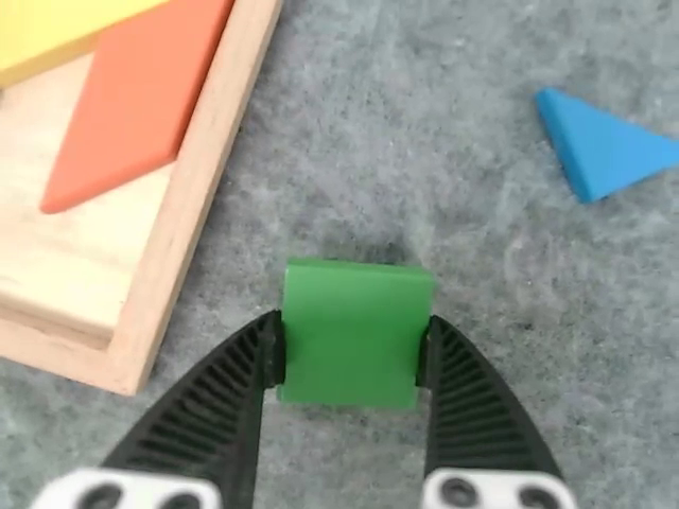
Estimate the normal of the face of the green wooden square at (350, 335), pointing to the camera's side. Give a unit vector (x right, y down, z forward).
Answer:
x=0.00, y=0.18, z=-0.98
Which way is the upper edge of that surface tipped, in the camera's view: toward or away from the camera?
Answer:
Toward the camera
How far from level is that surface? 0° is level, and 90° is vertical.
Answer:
11 degrees
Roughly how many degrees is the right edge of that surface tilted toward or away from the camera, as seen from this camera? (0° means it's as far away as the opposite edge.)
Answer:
Away from the camera by 1 degree
